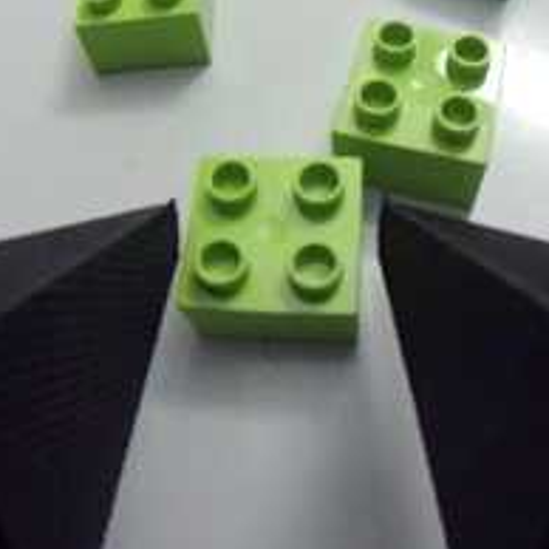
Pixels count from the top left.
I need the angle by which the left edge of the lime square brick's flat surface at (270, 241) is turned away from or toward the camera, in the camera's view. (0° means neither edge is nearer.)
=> away by 5°
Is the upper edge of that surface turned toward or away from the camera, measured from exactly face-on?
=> away
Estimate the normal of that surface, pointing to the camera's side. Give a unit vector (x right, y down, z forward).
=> (-0.08, -0.32, -0.95)
